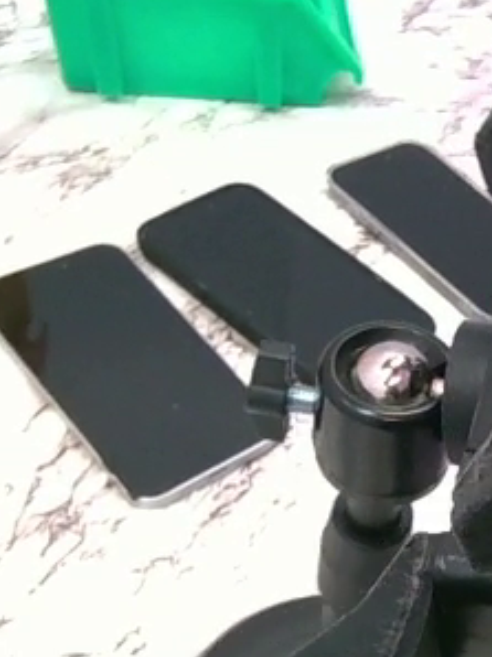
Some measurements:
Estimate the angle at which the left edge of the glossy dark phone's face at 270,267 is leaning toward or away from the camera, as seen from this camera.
away from the camera by 1°

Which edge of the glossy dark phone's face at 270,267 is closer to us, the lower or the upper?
the lower edge

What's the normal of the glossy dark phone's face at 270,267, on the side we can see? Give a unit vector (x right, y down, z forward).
x=-0.04, y=-0.70, z=-0.72

